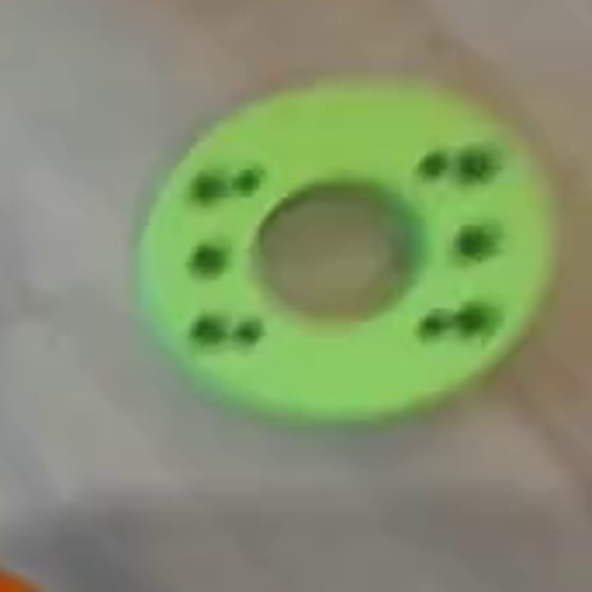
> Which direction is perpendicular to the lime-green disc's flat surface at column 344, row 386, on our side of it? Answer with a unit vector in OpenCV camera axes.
[0.14, -0.09, -0.99]
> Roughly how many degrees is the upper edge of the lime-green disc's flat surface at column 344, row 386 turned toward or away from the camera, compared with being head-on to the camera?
2 degrees away from the camera.
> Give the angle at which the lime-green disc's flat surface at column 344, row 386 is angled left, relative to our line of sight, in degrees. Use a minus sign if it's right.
-9
